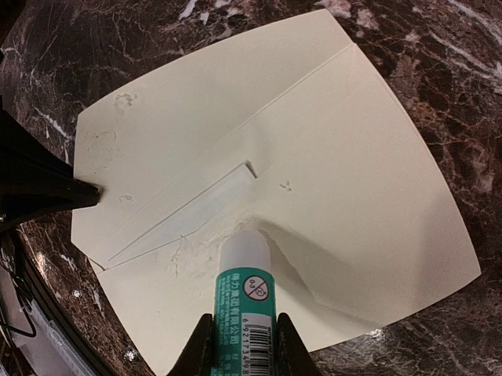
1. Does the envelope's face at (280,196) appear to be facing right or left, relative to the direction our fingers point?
Left
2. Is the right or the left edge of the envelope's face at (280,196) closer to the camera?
Right
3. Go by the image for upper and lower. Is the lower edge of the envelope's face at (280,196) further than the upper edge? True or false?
True
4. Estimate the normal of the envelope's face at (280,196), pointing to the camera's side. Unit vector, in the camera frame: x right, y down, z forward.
(-0.38, 0.13, -0.91)
